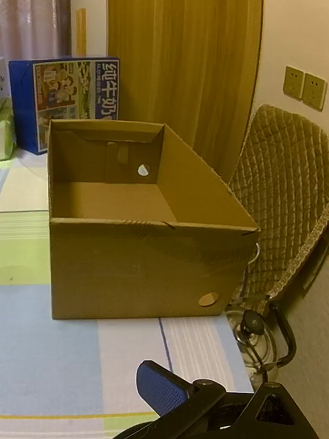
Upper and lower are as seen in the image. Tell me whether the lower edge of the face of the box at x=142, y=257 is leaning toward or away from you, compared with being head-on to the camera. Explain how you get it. Normal (right, down, forward): [0.27, 0.54, -0.79]
Result: Away from me.
